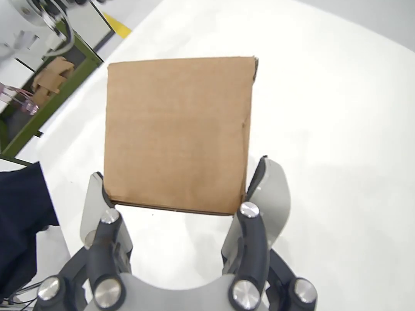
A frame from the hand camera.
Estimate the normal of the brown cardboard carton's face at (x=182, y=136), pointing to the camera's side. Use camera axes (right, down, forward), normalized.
x=-0.04, y=-0.01, z=-1.00
